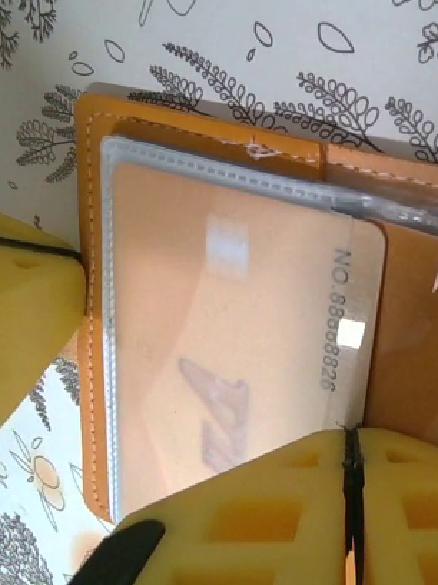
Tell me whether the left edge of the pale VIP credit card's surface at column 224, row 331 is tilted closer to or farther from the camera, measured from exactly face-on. Farther from the camera.
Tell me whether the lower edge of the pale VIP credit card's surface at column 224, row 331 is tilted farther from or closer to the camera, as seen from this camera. Farther from the camera.
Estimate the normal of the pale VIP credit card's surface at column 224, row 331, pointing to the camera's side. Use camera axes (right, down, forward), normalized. [-0.66, 0.28, -0.69]
